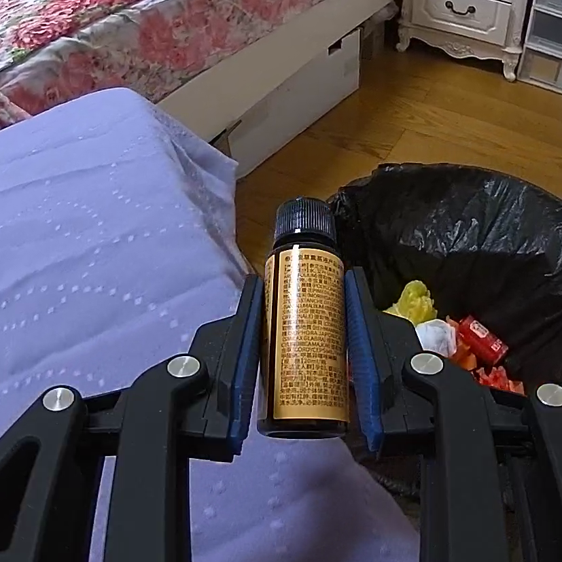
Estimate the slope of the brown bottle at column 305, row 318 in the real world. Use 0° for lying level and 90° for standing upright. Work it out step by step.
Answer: Ends: lower column 306, row 438; upper column 304, row 197
Axis, upper to lower (right, down, forward): [-0.03, 0.89, -0.45]
Up: [-0.10, -0.54, -0.84]
Result: 6°.
